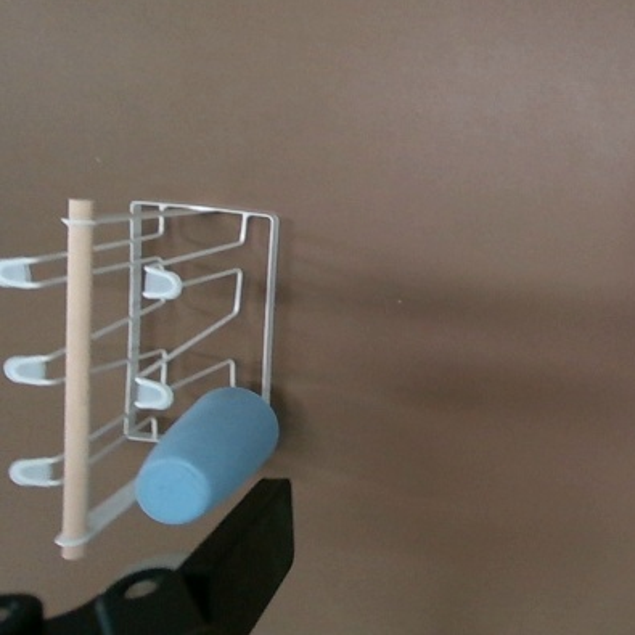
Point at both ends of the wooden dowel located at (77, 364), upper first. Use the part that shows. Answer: (80, 199) and (74, 541)
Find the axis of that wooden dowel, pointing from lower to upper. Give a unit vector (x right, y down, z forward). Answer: (0.06, -0.96, -0.26)
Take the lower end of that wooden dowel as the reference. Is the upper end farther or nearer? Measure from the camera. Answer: nearer
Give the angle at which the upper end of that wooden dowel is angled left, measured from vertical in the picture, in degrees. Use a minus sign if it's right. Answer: -1
